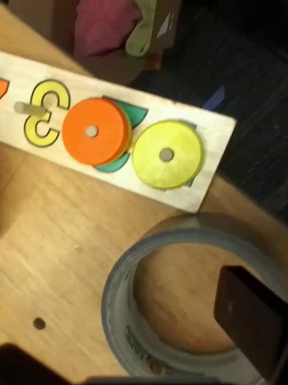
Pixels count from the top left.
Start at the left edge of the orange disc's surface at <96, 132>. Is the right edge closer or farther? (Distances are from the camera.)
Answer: Closer
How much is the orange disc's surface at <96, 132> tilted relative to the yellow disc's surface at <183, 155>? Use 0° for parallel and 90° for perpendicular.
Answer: 0°
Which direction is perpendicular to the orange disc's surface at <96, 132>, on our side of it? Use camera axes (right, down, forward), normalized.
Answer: (-0.18, 0.10, -0.98)
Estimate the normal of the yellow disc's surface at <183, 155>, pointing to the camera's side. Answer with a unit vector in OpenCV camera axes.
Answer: (-0.18, 0.10, -0.98)
